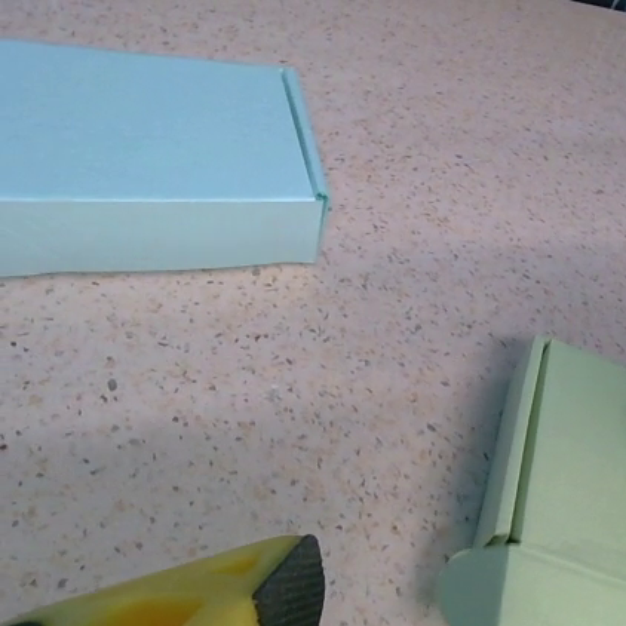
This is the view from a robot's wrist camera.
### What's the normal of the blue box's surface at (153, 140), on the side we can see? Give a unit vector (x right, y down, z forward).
x=0.11, y=-0.58, z=-0.81

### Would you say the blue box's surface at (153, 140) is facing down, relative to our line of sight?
No

